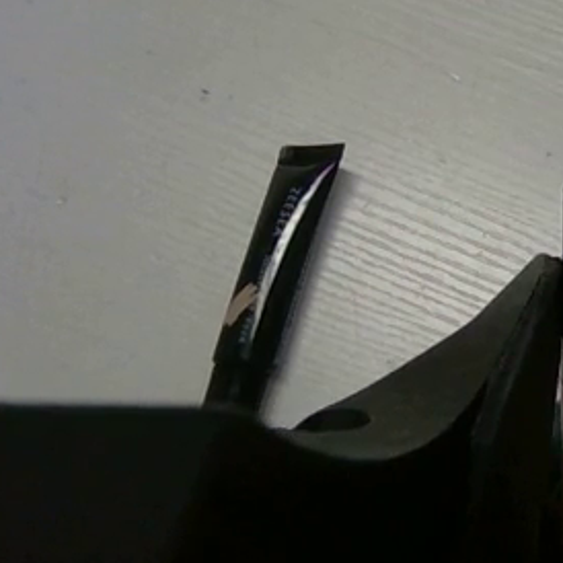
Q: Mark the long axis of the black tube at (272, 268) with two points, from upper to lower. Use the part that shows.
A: (313, 136) and (230, 408)
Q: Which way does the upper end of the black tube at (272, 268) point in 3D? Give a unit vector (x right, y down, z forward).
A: x=0.25, y=-0.95, z=0.20
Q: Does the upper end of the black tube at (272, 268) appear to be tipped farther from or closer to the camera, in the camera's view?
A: farther
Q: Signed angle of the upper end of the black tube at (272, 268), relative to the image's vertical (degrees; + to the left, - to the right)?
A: -17
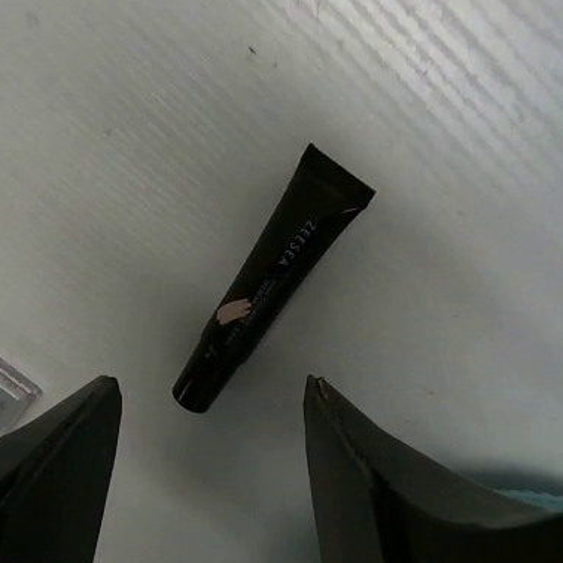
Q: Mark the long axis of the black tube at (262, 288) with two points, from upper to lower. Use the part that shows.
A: (344, 166) and (182, 406)
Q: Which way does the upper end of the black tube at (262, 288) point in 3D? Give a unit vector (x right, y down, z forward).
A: x=0.54, y=-0.79, z=-0.28
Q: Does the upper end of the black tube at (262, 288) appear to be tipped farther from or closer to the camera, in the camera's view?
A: closer
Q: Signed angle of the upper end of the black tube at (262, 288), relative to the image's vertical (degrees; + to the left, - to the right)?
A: -34
